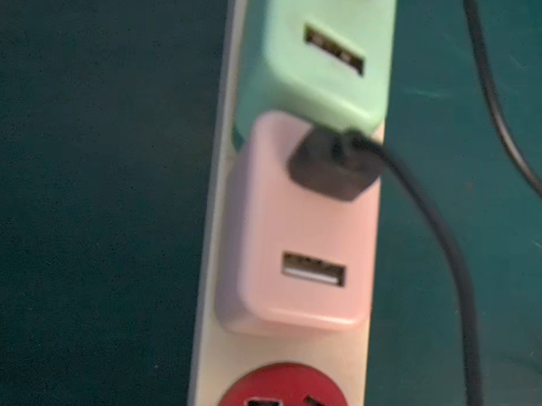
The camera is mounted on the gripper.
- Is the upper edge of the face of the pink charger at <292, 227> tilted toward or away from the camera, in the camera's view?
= Away.
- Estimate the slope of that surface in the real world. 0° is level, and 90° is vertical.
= 3°.
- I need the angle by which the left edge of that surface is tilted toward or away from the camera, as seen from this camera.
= 8° toward.
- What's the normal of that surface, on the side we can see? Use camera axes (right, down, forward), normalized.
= (0.09, -0.32, -0.94)
